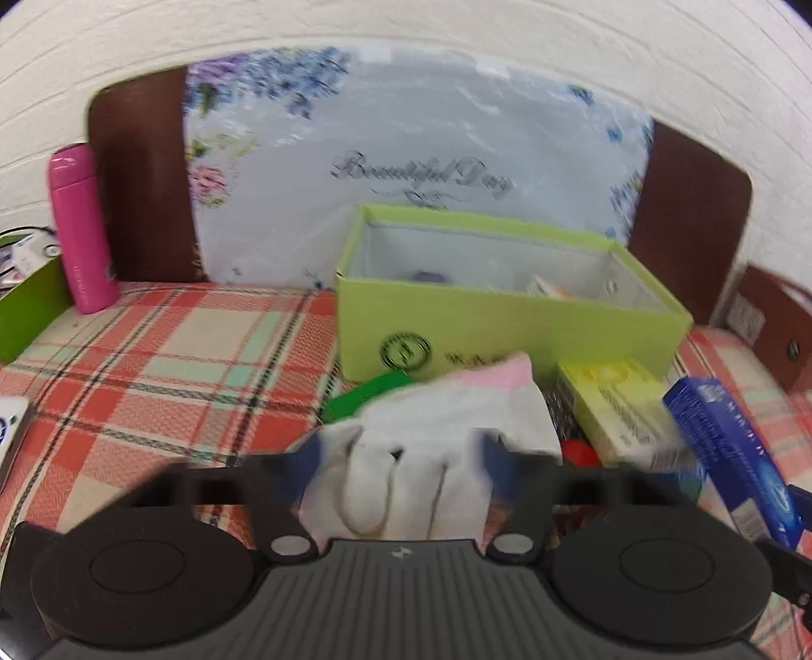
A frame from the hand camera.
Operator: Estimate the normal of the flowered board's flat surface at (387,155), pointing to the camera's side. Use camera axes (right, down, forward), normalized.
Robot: x=0.02, y=0.55, z=-0.83
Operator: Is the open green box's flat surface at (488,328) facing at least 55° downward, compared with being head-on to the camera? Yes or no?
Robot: No
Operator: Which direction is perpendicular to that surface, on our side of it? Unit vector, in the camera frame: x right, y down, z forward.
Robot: x=-0.02, y=0.60, z=-0.80
